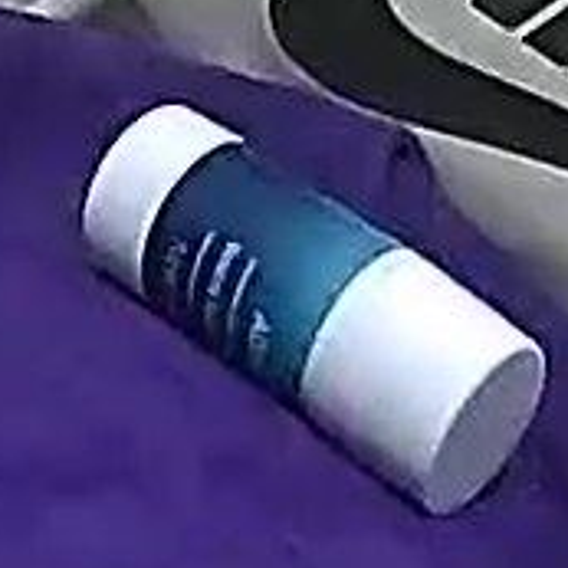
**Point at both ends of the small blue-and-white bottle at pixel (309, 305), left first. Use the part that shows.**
(96, 164) and (512, 460)

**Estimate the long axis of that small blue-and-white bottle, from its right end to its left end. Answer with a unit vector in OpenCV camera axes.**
x=-0.76, y=-0.50, z=0.40

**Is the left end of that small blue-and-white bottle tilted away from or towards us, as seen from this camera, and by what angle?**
Away by 23°.

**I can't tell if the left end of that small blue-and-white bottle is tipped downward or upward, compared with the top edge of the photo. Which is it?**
Up.

